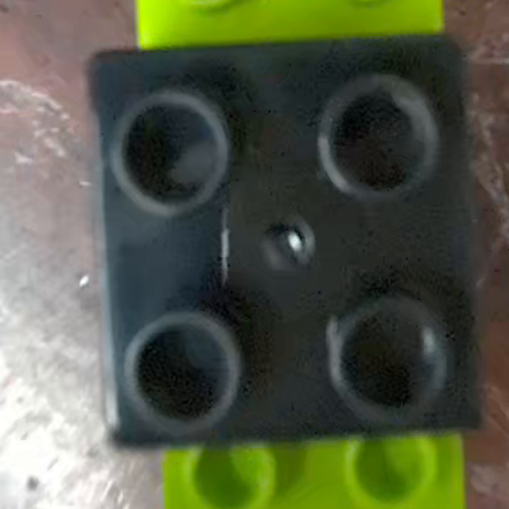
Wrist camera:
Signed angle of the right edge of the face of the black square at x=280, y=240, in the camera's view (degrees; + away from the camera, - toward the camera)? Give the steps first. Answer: Normal (right, down, forward): [-0.12, 0.14, -0.98]
Result: -5
